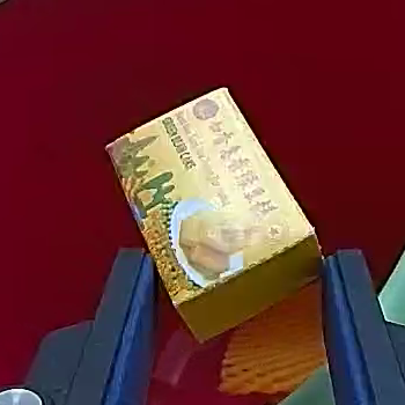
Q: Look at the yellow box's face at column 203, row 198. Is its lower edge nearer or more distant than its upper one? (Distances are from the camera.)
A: Nearer.
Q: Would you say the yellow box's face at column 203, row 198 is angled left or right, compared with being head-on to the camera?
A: Left.
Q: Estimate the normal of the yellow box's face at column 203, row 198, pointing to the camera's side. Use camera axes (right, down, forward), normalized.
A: x=-0.22, y=-0.55, z=-0.80
